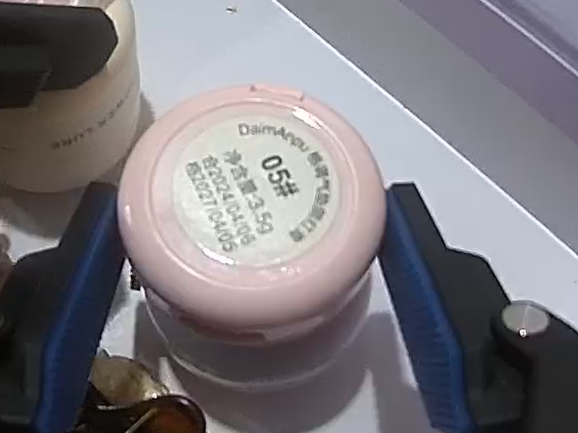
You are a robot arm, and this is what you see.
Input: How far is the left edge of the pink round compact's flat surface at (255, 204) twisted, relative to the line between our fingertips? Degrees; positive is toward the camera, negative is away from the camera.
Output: -1
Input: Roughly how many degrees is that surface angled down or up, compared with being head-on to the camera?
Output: up by 23 degrees
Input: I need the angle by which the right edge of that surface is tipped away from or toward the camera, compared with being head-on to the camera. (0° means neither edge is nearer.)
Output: 0 degrees
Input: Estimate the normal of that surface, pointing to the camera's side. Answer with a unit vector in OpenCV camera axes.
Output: (0.04, -0.37, -0.93)
